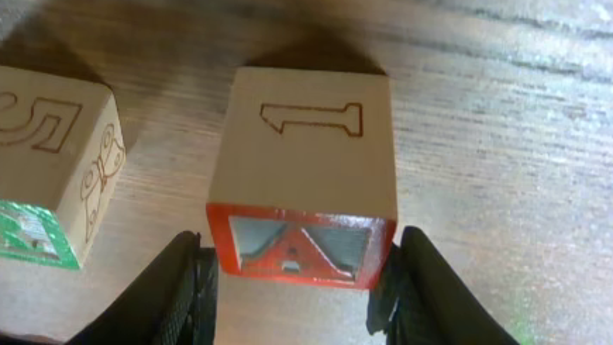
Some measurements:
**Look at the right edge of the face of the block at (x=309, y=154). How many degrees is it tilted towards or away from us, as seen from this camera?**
away from us by 2 deg

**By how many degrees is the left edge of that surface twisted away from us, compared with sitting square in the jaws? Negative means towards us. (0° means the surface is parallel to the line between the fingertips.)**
2

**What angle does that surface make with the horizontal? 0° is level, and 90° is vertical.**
82 deg

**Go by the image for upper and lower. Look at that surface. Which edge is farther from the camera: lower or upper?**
the upper edge

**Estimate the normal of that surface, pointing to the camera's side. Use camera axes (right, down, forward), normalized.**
[0.03, -0.43, -0.90]

